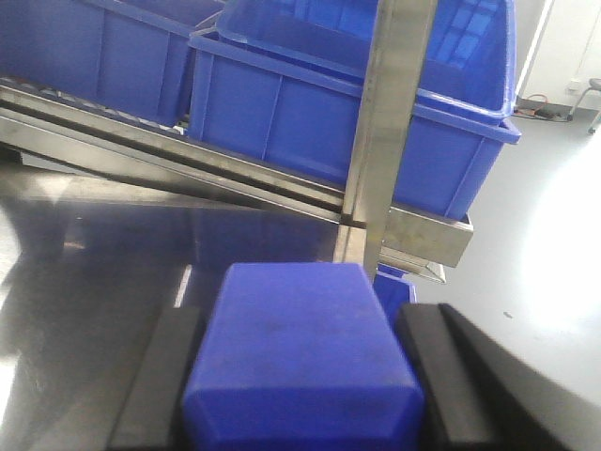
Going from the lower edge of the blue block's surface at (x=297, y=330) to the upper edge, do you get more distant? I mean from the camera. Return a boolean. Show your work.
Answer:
Normal (right, down, forward): (0.00, -0.92, -0.39)
Result: true
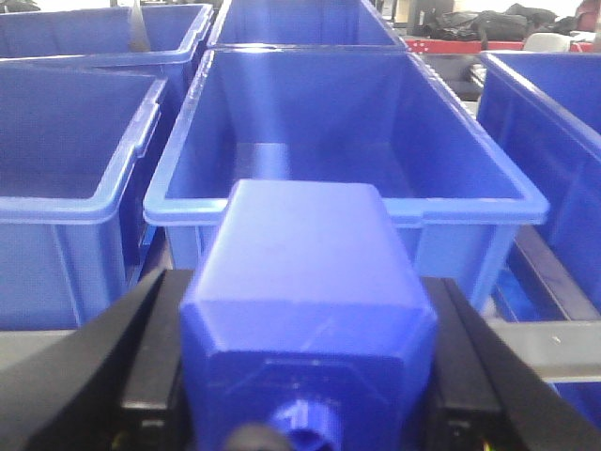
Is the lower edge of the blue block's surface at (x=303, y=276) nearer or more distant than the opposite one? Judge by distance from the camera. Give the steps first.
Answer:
Normal (right, down, forward): (0.04, -0.86, -0.50)
Result: nearer
